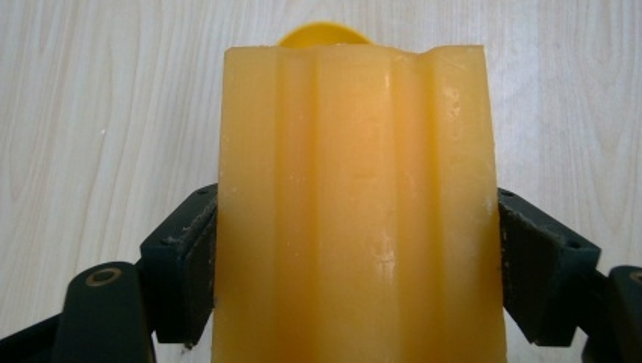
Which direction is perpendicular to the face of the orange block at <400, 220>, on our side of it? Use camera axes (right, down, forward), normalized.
x=0.07, y=-0.08, z=-0.99

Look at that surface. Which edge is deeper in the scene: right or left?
Right.

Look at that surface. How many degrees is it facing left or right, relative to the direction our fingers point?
Right by 4°.

